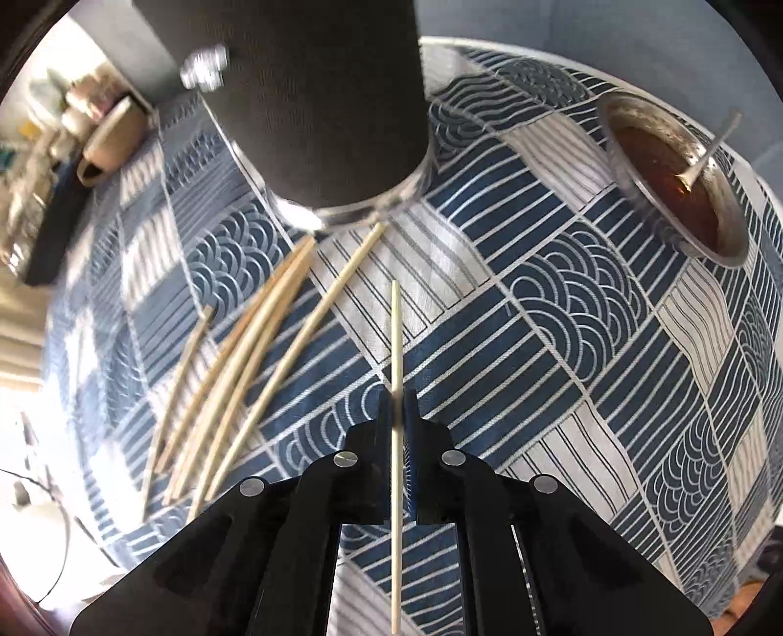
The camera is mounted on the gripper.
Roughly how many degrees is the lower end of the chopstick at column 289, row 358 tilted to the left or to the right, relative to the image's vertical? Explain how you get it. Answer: Ends: lower column 208, row 499; upper column 384, row 222
Result: 32 deg left
